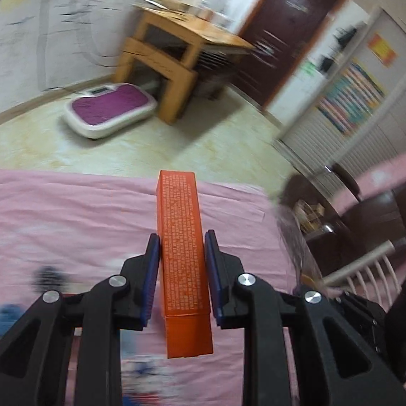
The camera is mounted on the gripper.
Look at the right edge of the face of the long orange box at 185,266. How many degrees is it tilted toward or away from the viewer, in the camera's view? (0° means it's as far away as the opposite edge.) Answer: away from the viewer by 8 deg
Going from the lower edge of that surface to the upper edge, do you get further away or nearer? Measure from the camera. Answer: further away
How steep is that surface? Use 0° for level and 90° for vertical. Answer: 17 deg
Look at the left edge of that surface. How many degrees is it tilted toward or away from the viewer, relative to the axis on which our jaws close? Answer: toward the viewer by 6 deg
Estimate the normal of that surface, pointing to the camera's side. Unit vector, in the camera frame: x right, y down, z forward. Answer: [0.19, -0.52, -0.83]
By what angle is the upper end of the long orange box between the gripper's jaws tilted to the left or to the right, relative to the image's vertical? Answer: to the left by 6 deg
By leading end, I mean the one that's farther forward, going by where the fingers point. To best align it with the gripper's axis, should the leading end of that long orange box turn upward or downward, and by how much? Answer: turn it downward by 39 deg
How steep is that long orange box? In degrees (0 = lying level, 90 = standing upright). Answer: 0 deg
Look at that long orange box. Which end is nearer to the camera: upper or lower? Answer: the lower end
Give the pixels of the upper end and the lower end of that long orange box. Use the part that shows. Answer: 175,169 and 193,356
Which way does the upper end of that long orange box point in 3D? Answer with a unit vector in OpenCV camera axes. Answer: [-0.14, -0.85, 0.51]
